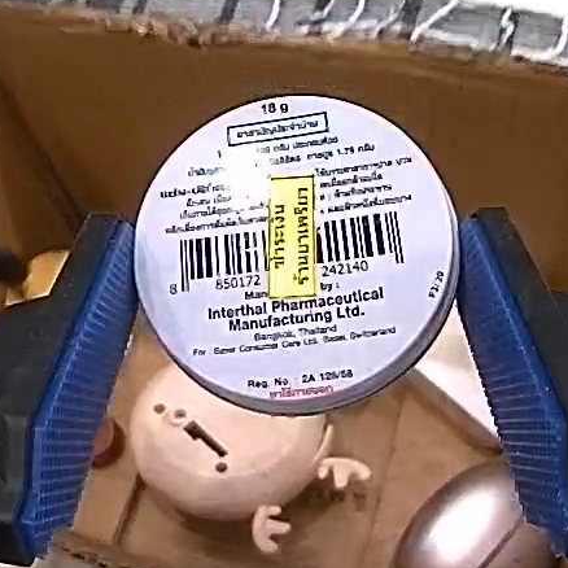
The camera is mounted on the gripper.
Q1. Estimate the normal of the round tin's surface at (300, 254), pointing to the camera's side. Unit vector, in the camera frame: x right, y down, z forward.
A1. (-0.16, -0.22, -0.96)

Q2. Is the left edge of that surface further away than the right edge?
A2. Yes

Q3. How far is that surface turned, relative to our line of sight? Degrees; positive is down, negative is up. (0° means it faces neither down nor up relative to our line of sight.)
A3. -15

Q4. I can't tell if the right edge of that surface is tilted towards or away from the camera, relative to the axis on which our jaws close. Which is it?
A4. Towards

